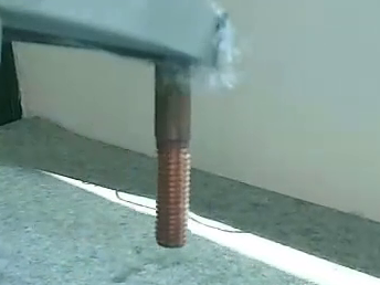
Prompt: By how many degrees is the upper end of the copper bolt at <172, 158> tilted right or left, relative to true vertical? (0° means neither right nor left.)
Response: right by 1 degree

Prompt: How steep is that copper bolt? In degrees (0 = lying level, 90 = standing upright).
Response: 82 degrees

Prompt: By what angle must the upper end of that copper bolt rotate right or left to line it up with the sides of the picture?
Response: 0 degrees

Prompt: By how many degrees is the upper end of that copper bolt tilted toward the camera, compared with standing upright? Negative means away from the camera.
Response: -8

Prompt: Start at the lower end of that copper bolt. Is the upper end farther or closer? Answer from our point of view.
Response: closer

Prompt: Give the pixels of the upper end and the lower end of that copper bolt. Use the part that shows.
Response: <172, 63> and <173, 246>

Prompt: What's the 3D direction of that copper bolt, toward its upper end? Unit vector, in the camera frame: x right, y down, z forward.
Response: (0.01, -0.99, -0.17)

